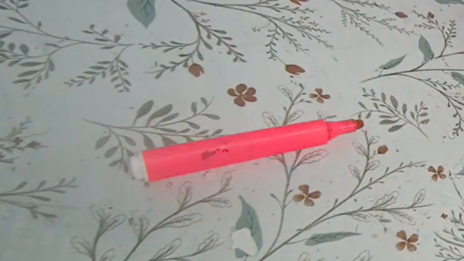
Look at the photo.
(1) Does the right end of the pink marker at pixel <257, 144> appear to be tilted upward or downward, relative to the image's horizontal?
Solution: Upward
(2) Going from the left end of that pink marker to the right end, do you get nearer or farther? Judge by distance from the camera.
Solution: Farther
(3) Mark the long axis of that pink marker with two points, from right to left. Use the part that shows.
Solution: <362, 123> and <130, 170>
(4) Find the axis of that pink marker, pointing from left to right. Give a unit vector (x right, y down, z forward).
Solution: (0.97, -0.20, 0.16)
